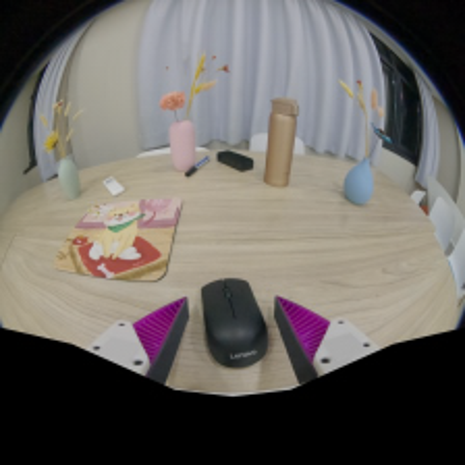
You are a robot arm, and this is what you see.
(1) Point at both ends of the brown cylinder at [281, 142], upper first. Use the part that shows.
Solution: [285, 99] and [274, 186]
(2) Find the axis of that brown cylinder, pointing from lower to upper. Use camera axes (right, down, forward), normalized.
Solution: [0.03, -0.76, -0.65]
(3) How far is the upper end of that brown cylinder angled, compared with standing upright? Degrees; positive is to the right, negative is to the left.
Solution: 0
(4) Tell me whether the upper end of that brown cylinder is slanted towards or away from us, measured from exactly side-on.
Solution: towards
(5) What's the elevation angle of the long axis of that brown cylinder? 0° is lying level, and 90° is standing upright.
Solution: 89°
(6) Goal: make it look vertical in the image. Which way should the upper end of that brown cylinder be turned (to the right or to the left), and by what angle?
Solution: turn it 7° left
